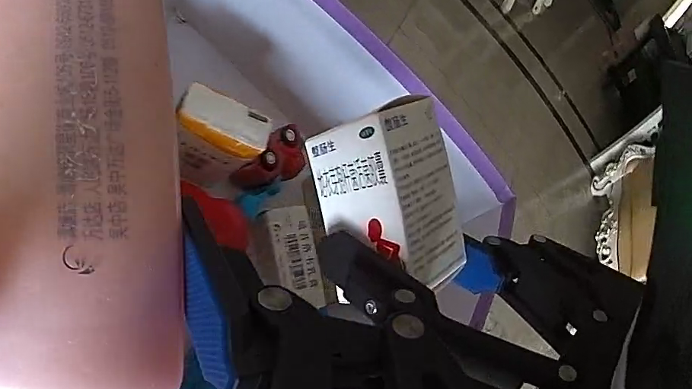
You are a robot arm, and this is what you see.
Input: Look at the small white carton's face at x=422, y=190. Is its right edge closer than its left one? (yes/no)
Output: No
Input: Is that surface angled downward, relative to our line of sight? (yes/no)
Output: No
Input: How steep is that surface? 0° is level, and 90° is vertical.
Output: 15°
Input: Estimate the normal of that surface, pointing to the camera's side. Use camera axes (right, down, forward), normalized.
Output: (0.71, -0.11, -0.70)
